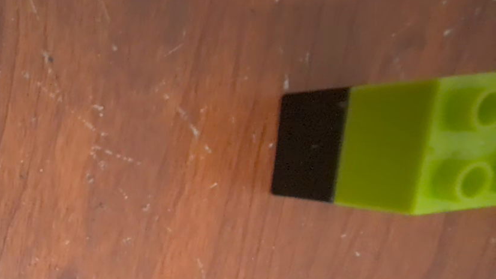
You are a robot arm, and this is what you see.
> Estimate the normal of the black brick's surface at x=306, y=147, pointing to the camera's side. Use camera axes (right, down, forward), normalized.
(-0.69, 0.01, -0.72)
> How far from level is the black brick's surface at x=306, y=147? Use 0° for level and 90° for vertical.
89 deg
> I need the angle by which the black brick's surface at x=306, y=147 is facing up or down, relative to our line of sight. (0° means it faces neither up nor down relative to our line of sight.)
Down by 1 deg
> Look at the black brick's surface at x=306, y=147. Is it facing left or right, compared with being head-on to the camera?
Left
